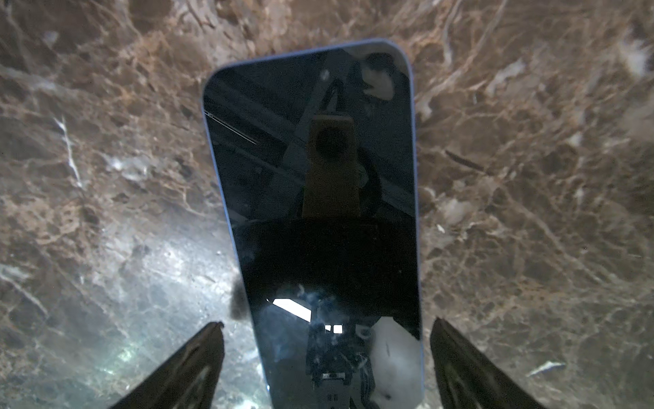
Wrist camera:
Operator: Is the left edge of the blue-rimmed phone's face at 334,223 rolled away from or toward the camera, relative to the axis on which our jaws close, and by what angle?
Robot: 1 degree away from the camera.
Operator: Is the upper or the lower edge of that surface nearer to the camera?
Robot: The upper edge.
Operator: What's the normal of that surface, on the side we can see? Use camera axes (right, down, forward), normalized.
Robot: (0.00, 0.23, -0.97)
